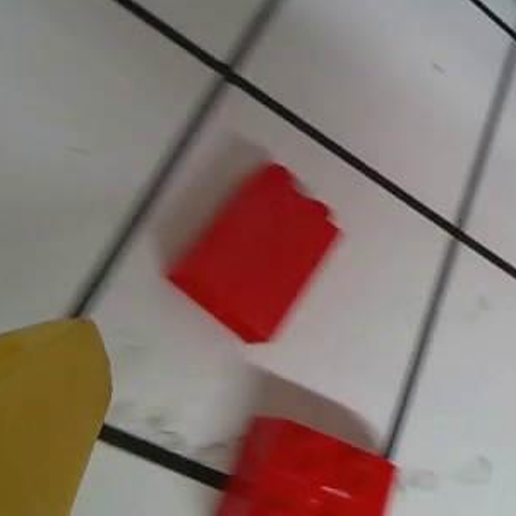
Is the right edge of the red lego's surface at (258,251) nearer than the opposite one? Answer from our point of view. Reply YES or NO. NO
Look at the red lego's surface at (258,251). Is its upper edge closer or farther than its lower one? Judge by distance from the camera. farther
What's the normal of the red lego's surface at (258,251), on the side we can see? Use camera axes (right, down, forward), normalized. (0.40, -0.14, -0.91)
